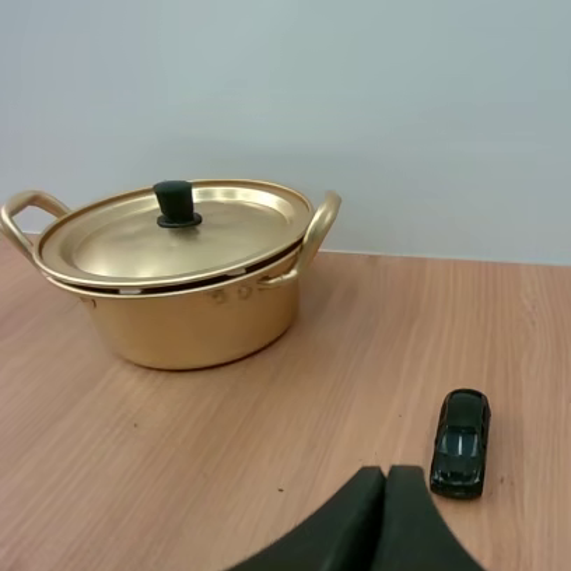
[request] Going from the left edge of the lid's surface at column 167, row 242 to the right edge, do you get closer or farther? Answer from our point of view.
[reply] Closer.
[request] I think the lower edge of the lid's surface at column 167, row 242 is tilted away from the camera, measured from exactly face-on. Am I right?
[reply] No.
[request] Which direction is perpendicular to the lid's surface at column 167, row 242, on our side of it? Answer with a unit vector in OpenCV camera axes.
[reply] (-0.15, -0.87, -0.48)
